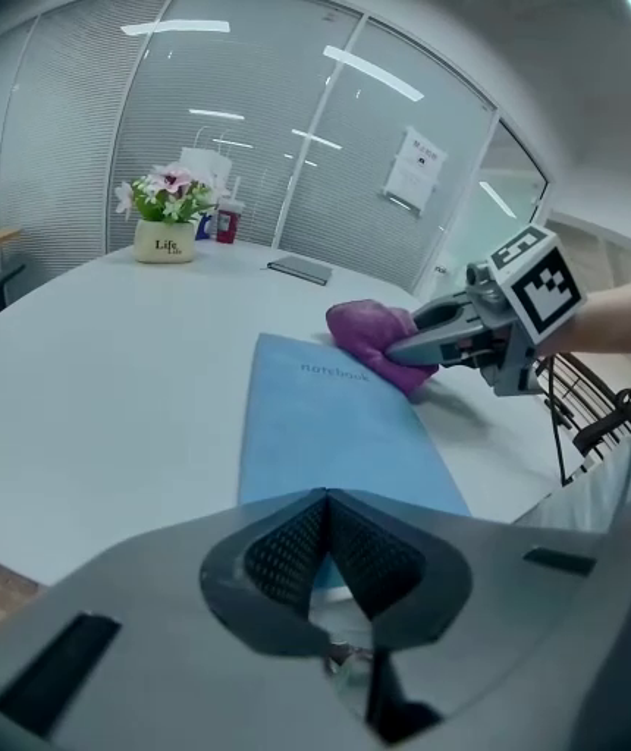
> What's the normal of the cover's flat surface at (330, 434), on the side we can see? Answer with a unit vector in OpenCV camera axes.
(0.29, -0.76, -0.59)
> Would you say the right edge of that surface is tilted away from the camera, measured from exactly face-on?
Yep
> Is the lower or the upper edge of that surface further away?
Upper
